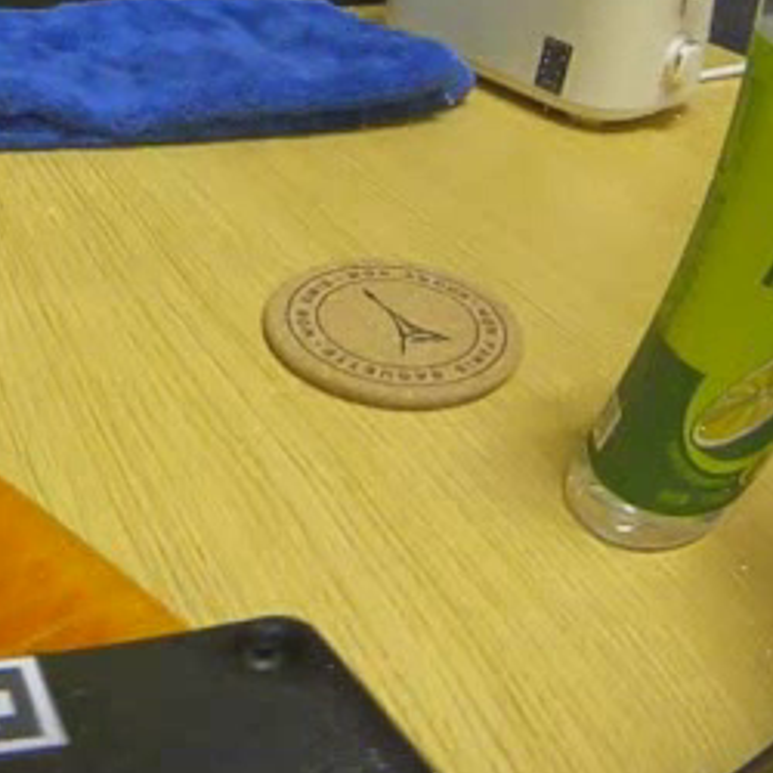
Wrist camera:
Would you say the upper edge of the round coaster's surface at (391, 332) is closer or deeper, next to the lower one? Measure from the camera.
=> deeper
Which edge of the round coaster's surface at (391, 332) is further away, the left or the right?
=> the right edge
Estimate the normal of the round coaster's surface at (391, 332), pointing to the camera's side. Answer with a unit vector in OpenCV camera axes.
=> (0.25, -0.77, -0.59)
